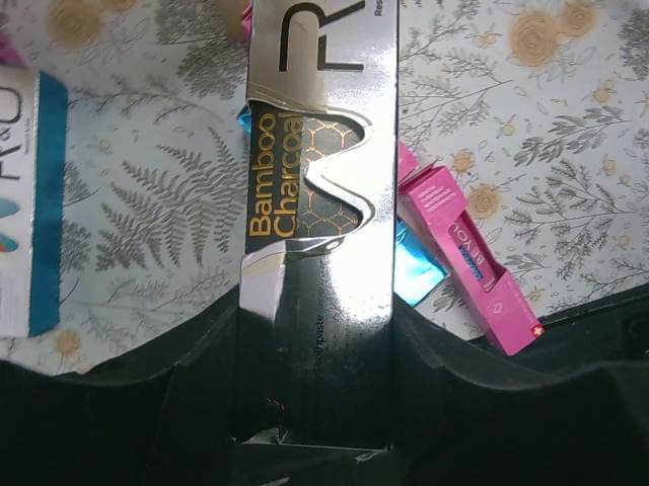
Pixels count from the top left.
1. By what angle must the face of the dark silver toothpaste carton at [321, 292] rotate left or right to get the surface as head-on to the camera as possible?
Turn it right by 3°
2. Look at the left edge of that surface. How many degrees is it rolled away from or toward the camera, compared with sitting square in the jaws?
Away by 3°
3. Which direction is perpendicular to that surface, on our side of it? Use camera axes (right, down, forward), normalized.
[-0.04, -0.14, -0.99]
